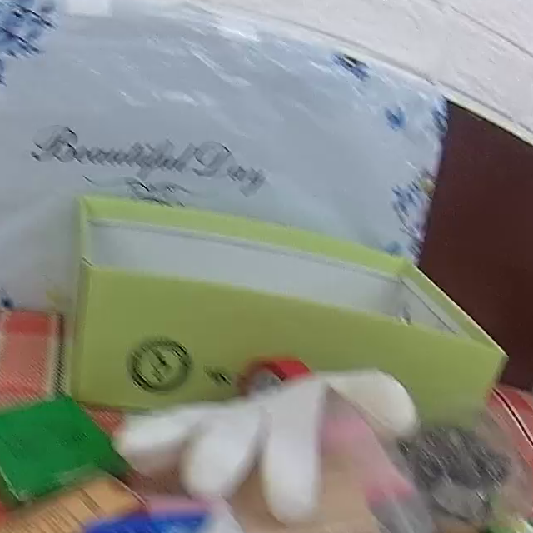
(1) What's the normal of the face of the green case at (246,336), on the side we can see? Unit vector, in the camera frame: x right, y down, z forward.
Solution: x=0.26, y=0.37, z=-0.89
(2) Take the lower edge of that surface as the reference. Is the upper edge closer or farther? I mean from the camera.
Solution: closer
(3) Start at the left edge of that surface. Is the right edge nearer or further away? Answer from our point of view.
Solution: further away
